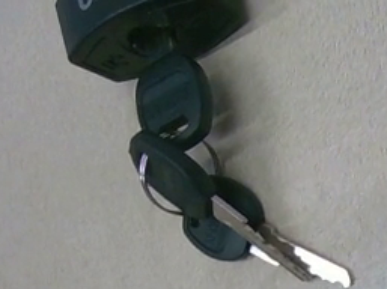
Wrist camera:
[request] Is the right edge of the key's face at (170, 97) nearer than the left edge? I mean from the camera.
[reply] yes
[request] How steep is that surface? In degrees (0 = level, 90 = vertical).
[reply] 5 deg
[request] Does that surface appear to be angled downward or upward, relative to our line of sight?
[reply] up
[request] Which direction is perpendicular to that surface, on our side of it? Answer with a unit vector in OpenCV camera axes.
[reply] [-0.67, -0.22, -0.71]
